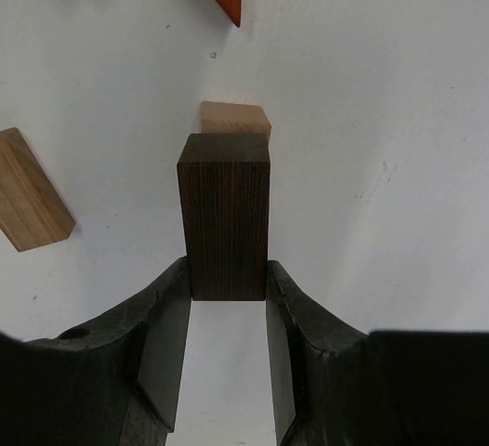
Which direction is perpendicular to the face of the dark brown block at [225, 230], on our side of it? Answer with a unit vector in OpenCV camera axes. [0.02, 0.53, -0.85]
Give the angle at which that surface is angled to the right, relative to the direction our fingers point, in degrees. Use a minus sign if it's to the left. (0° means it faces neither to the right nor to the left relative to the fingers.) 1
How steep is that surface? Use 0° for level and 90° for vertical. 5 deg
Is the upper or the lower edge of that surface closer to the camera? the upper edge
